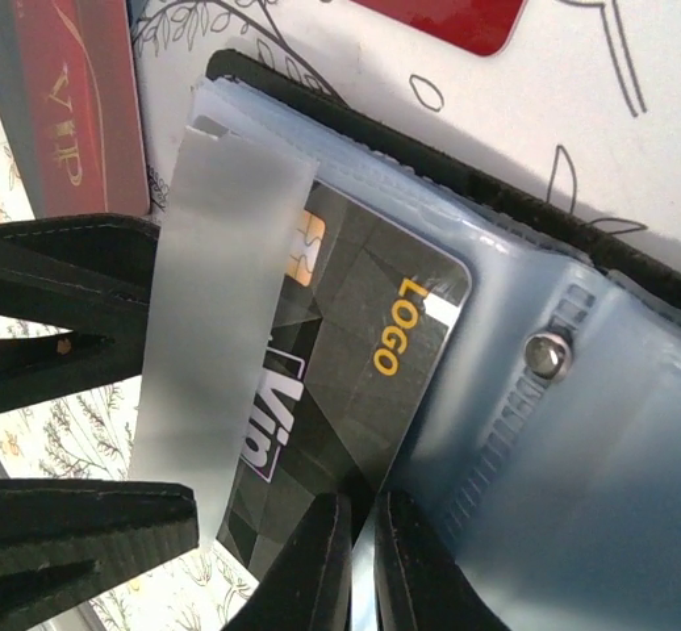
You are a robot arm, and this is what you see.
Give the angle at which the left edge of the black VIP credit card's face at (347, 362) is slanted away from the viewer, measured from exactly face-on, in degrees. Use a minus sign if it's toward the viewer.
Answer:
40
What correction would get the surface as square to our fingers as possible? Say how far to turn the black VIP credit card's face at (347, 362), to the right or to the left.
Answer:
turn it to the right by 35 deg
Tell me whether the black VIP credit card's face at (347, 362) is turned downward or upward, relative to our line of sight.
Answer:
downward
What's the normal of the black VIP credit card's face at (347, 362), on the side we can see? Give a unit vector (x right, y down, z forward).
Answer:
x=-0.62, y=0.22, z=-0.75
